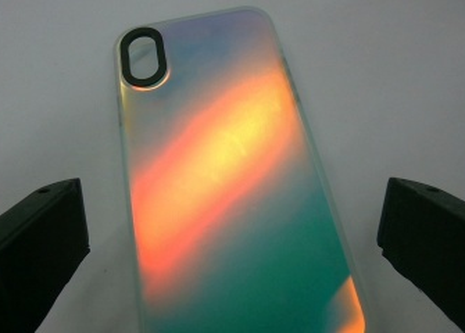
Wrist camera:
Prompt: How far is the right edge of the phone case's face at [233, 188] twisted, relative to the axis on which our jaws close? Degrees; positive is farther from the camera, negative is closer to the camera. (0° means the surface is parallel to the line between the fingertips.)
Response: -2

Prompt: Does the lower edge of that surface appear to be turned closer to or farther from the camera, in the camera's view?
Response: closer to the camera

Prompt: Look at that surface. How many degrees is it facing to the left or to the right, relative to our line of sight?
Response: to the right by 3°

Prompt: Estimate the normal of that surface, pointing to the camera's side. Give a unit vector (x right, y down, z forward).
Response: x=0.04, y=-0.36, z=-0.93

